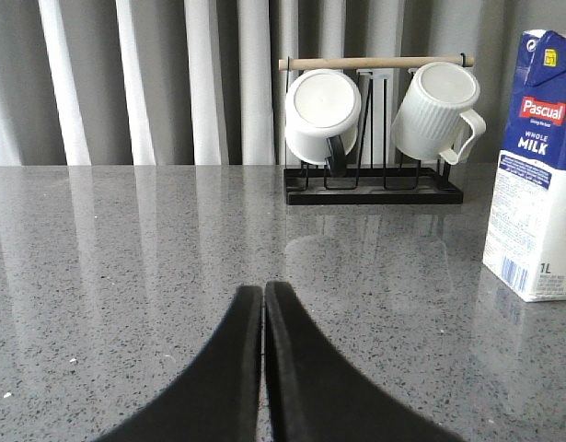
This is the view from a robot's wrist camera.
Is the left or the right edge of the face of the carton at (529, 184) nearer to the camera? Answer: the right edge
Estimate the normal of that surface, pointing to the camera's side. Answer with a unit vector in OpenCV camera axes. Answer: [-0.99, 0.01, -0.14]
